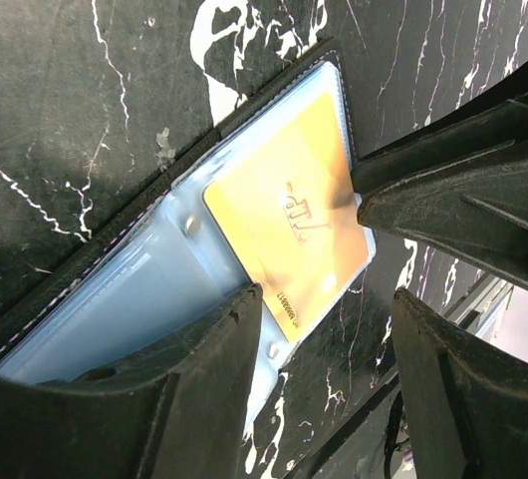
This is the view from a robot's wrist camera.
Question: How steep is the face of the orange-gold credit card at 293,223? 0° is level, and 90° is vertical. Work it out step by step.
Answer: Normal (right, down, forward): x=0.68, y=0.29, z=-0.67
Up: x=0.72, y=0.30, z=-0.63
Result: 4°.

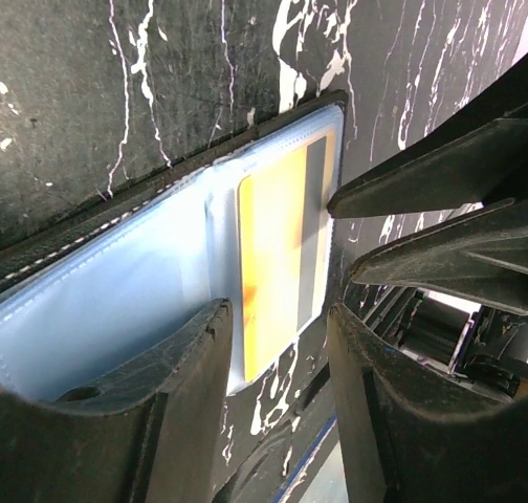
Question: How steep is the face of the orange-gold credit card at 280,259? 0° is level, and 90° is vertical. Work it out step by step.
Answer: Normal (right, down, forward): x=0.81, y=0.31, z=-0.49
Up: x=0.82, y=0.34, z=-0.46
Result: 3°.

